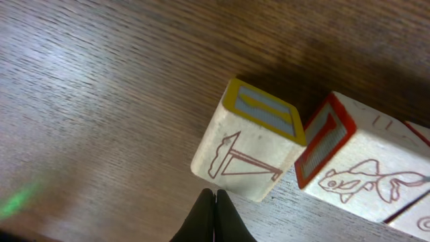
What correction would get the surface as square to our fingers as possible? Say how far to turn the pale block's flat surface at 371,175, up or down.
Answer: turn it 2 degrees up
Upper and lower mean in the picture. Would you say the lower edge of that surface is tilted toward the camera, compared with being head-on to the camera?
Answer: no
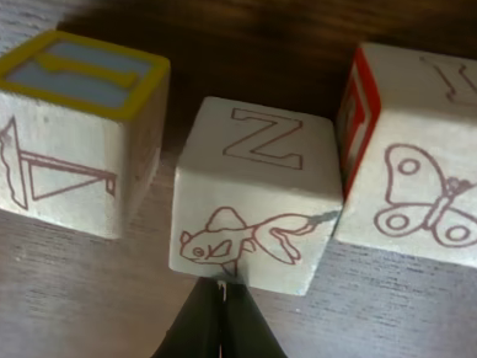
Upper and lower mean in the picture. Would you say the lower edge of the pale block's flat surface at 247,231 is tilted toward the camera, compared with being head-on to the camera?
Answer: no
